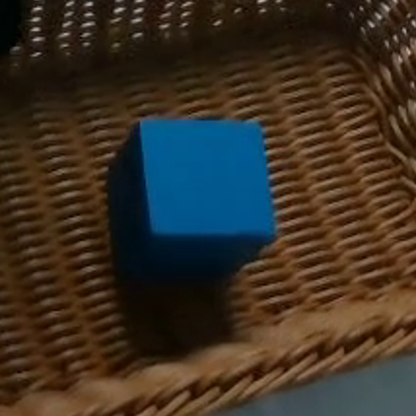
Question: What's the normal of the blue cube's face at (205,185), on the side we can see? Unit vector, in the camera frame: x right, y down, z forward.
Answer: [0.35, -0.39, -0.85]

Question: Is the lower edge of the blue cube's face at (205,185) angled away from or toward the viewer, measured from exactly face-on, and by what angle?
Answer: 26 degrees toward.

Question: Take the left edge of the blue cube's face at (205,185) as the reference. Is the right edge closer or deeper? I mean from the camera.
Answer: Deeper.

